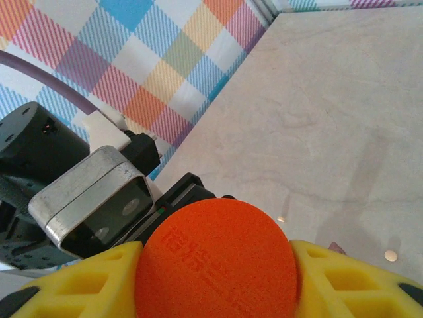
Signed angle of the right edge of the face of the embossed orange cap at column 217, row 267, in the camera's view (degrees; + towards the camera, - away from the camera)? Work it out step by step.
Normal (right, down, forward): x=-0.02, y=-0.51, z=-0.86
Result: 0
